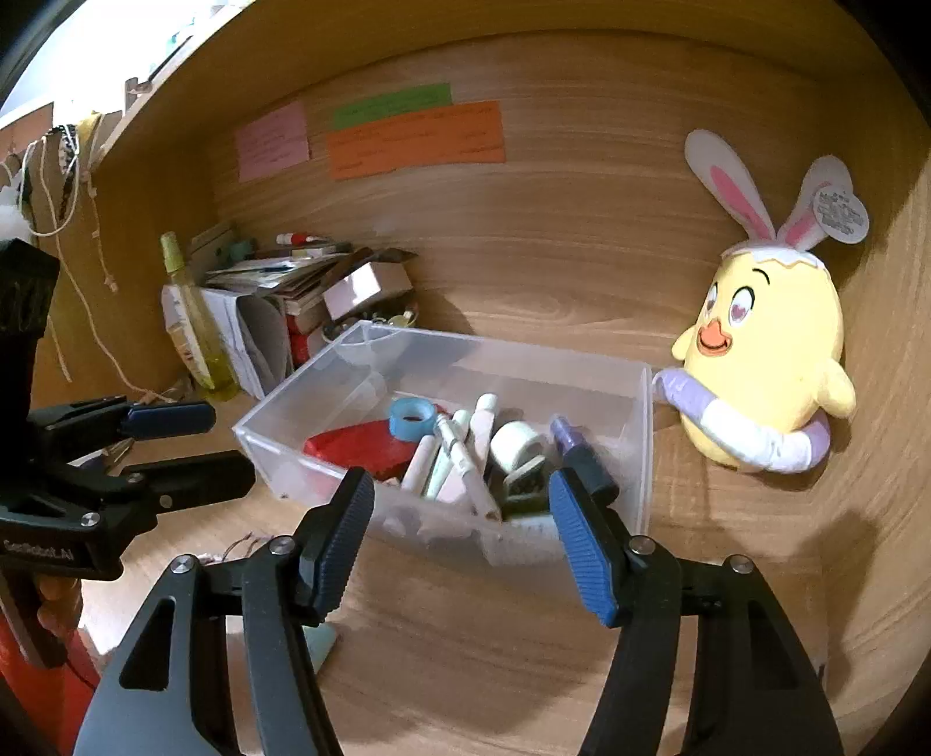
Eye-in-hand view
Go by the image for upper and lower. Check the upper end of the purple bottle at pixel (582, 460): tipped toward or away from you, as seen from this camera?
Away from me
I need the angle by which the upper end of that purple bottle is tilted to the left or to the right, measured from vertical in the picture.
34° to the left
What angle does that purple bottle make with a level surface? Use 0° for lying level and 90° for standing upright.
7°
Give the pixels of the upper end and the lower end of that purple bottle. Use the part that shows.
(553, 417) and (611, 503)
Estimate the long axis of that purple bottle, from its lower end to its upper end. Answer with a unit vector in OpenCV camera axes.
x=-0.18, y=-0.44, z=0.88
